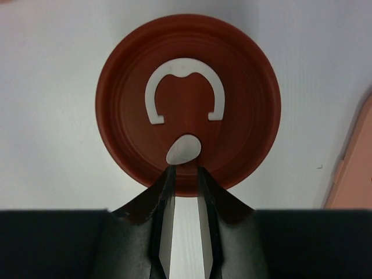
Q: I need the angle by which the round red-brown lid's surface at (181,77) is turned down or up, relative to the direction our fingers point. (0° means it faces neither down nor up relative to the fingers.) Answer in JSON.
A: {"direction": "up", "degrees": 35}
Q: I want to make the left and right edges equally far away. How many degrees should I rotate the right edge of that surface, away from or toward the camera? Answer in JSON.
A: {"turn": "away", "degrees": 6}
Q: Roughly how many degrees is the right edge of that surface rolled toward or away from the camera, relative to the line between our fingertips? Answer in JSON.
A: {"direction": "toward", "degrees": 4}
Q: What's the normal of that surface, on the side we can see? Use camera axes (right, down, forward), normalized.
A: [-0.09, 0.24, -0.97]
